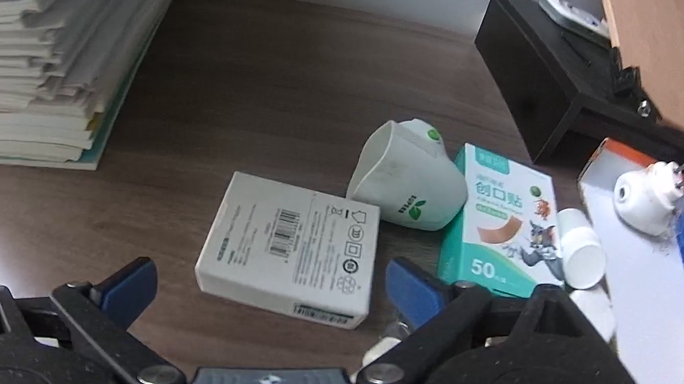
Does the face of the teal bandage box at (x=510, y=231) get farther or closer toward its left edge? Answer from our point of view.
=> Closer.
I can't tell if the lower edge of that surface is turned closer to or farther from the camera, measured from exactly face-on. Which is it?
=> Closer to the camera.
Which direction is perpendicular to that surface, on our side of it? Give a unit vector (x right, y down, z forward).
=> x=0.21, y=-0.60, z=-0.77
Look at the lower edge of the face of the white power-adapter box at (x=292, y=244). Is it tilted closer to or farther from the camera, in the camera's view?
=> Closer to the camera.
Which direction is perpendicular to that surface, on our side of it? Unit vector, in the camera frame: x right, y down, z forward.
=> x=0.21, y=-0.58, z=-0.79
